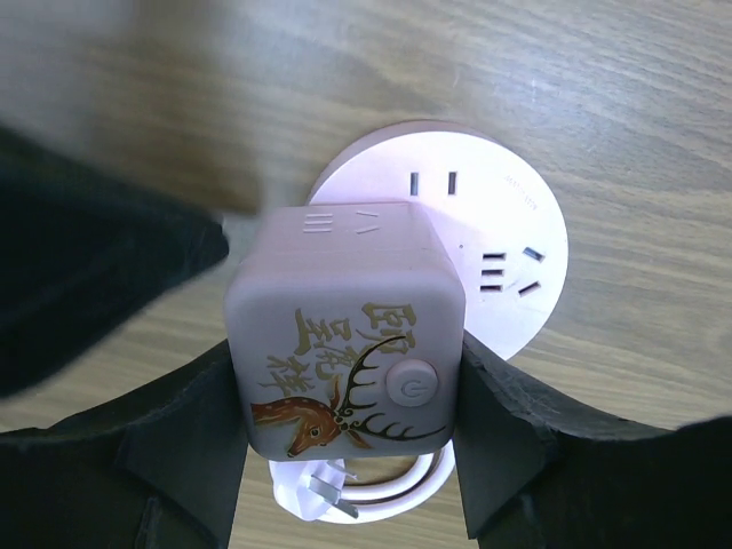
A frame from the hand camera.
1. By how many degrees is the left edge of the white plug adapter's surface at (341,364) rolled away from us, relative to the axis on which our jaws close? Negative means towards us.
-3
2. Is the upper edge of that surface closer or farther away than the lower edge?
Closer.
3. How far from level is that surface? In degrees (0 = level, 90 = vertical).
4 degrees.
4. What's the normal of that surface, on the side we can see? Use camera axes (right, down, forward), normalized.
x=0.04, y=0.37, z=-0.93
